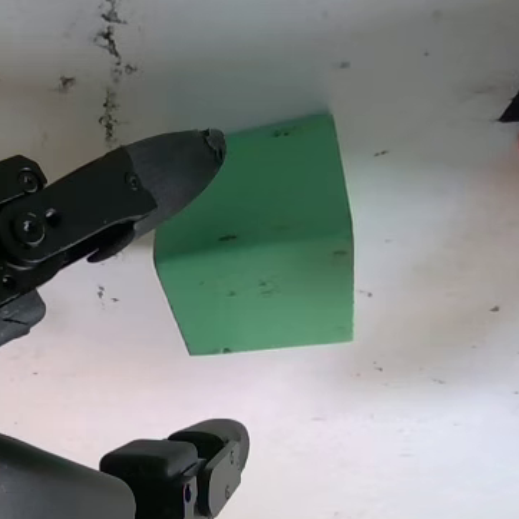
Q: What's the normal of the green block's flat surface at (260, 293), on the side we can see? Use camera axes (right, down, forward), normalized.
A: [0.02, 0.70, -0.71]
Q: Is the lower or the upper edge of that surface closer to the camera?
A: the upper edge
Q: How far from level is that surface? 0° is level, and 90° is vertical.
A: 4 degrees
